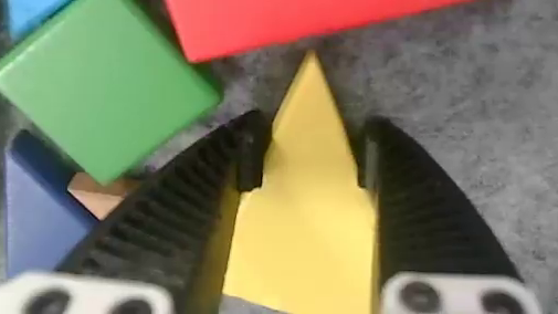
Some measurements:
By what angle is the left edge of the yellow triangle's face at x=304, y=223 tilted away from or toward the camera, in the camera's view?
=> away by 2°
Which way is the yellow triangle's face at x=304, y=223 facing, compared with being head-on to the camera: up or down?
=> down
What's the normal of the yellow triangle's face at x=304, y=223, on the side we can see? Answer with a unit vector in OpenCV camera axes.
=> x=-0.07, y=0.59, z=-0.80
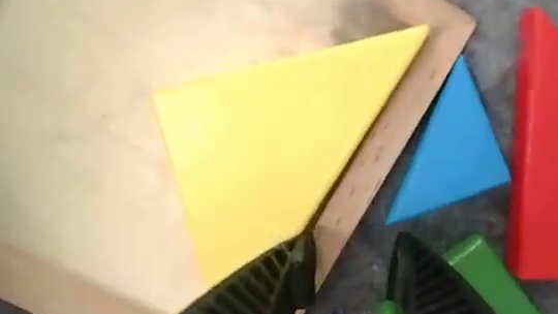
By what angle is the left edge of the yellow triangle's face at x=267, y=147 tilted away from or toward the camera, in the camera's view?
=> away by 11°
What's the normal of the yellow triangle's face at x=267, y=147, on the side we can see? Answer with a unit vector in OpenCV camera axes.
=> x=-0.16, y=0.11, z=-0.98
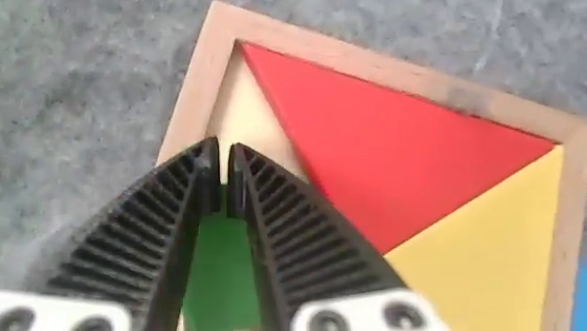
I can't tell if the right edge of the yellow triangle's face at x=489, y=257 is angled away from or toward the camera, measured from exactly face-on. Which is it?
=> away
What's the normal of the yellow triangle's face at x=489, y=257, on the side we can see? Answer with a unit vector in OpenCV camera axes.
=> x=0.17, y=-0.05, z=-0.98
